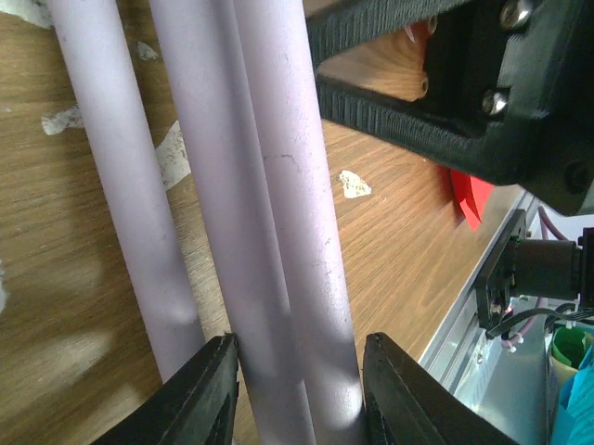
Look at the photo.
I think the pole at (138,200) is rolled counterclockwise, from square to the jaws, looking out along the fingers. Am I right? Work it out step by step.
Ends: upper (80,0); lower (188,371)
Axis, lower to upper (right, down, forward): x=-0.20, y=-0.96, z=-0.19
Fingers: x=0.00, y=-0.42, z=0.91
Result: yes

